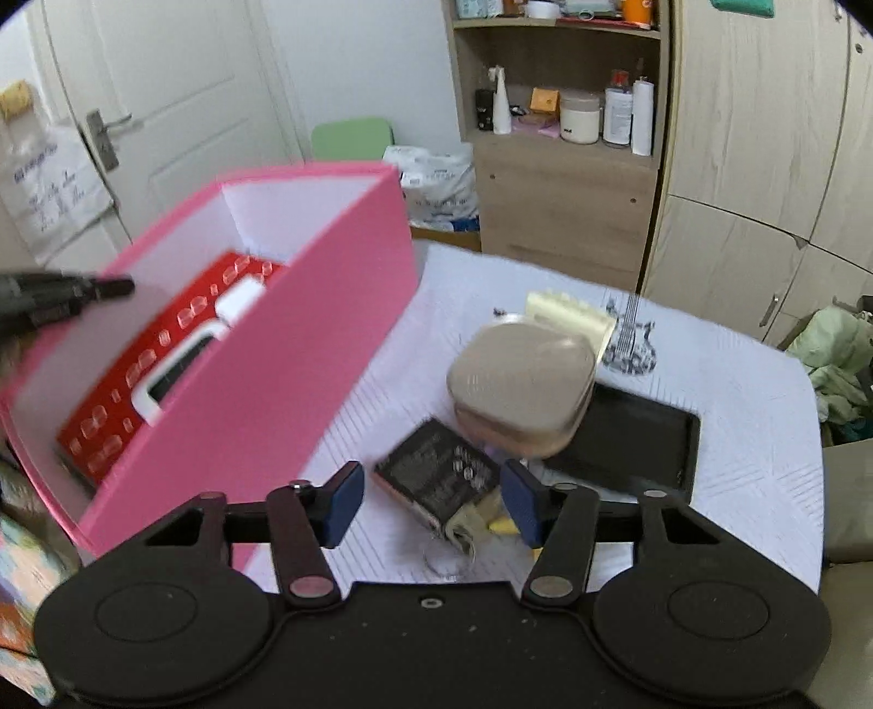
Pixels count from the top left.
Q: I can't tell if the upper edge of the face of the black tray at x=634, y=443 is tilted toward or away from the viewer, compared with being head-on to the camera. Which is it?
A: away
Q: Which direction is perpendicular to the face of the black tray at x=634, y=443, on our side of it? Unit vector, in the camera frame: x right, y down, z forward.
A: [-0.09, -0.68, -0.73]
